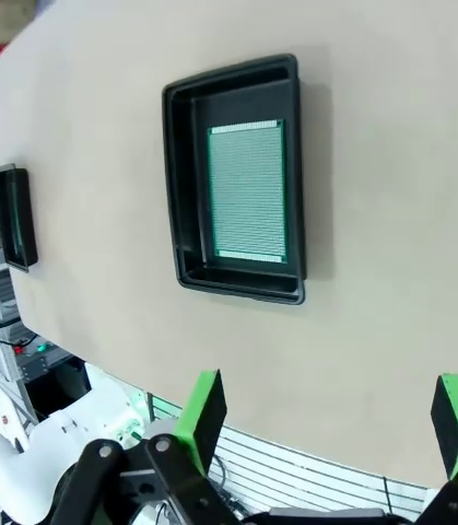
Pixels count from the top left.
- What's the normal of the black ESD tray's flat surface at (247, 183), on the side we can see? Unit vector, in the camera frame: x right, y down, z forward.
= (-0.61, 0.25, -0.75)
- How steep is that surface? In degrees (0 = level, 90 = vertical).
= 0°
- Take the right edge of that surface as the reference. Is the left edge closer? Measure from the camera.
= no
